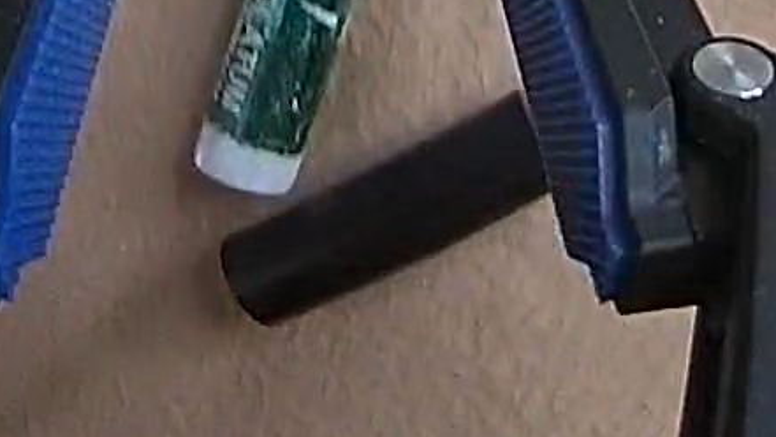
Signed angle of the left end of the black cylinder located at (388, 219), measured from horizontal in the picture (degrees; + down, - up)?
27
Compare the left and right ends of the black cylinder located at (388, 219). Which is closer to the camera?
right
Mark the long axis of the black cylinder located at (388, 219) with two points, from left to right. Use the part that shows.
(230, 293) and (543, 135)
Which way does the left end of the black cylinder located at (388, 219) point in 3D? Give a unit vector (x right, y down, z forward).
x=-0.86, y=0.46, z=0.22
